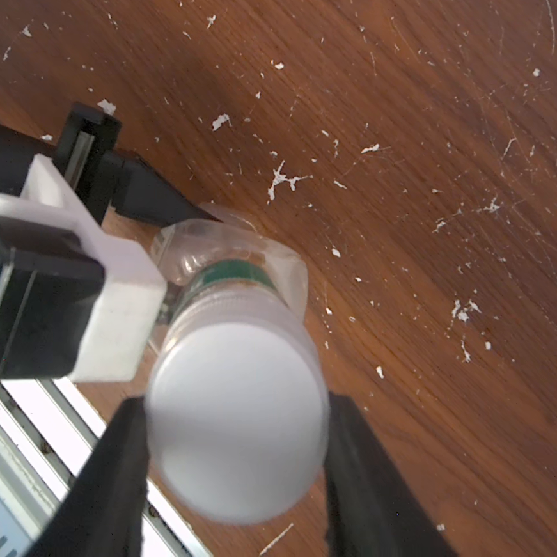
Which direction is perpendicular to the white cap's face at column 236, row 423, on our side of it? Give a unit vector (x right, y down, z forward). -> (0.11, 0.25, -0.96)
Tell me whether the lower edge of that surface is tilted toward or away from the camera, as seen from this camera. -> away
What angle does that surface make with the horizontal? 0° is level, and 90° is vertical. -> 6°
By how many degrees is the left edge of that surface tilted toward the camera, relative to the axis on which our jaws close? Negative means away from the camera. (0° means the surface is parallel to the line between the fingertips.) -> -1
